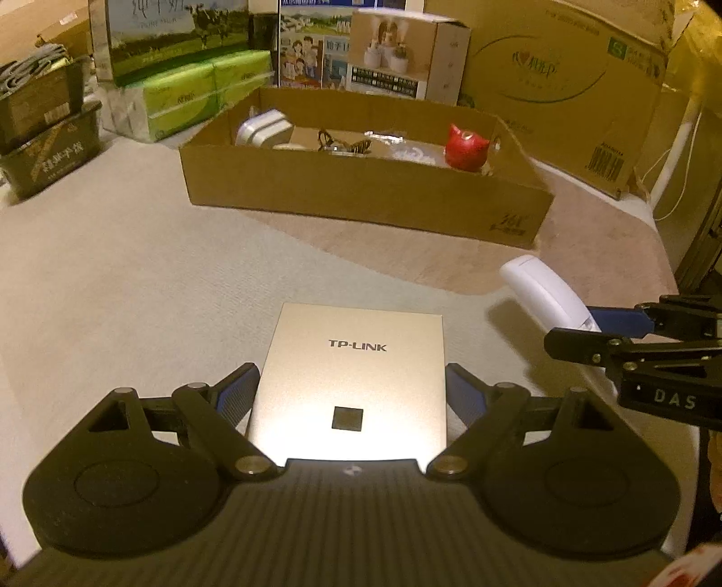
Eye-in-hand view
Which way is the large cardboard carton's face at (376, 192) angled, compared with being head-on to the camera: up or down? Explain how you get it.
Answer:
Normal (right, down, forward): [-0.09, 0.76, -0.65]
Result: Down.
